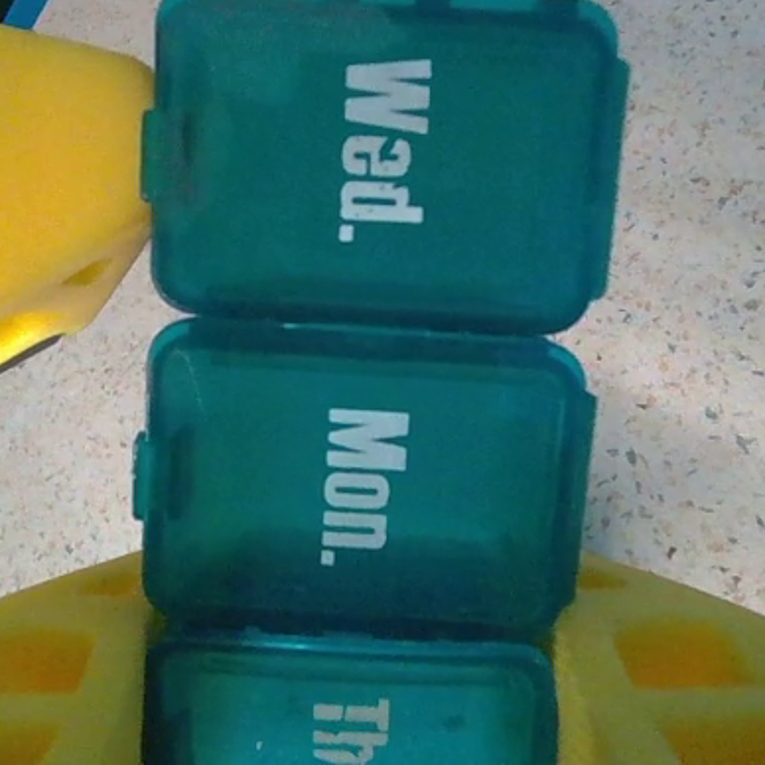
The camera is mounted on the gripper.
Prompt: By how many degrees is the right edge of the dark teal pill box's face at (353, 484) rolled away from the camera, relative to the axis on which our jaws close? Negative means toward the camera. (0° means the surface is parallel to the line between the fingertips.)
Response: -2

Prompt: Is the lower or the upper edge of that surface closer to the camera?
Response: the upper edge

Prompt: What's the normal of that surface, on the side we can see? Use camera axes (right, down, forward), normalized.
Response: [0.02, 0.19, -0.98]

